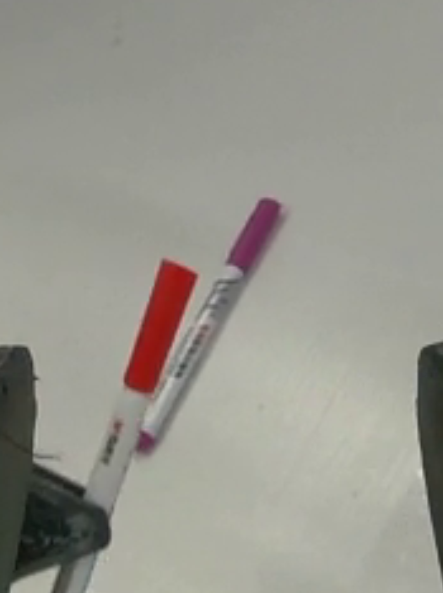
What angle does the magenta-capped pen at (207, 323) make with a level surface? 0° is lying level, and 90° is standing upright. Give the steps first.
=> Ends: upper (273, 199); lower (139, 450)
Axis, lower to upper (right, down, forward): (0.44, -0.82, 0.37)
Up: (-0.30, -0.53, -0.79)
Result: 0 degrees
